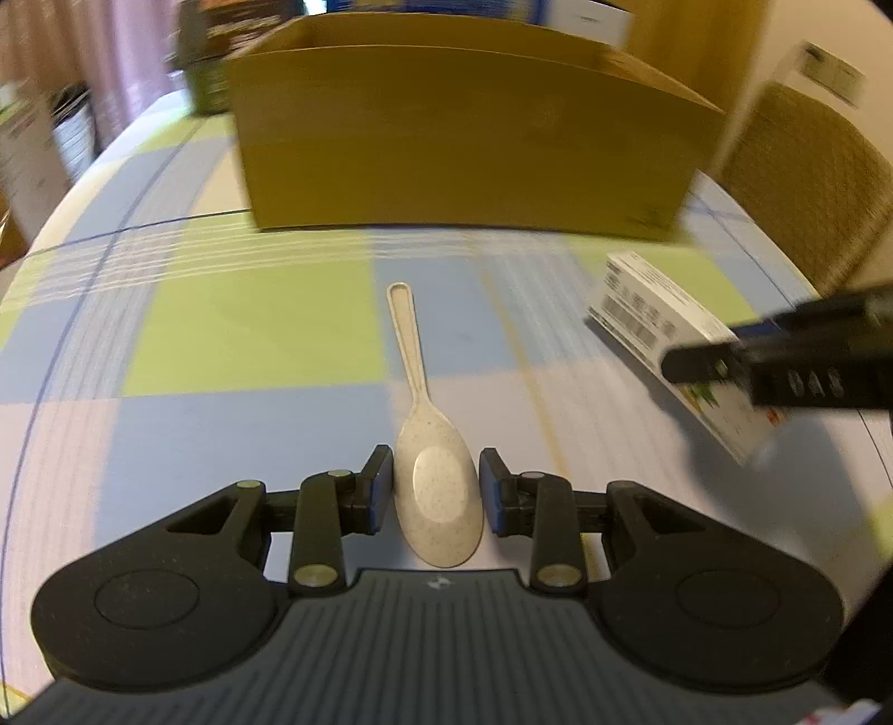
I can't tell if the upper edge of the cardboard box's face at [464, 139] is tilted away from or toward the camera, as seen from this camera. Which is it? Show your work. Normal (right, down, forward): (0.11, 0.81, -0.57)
Result: toward
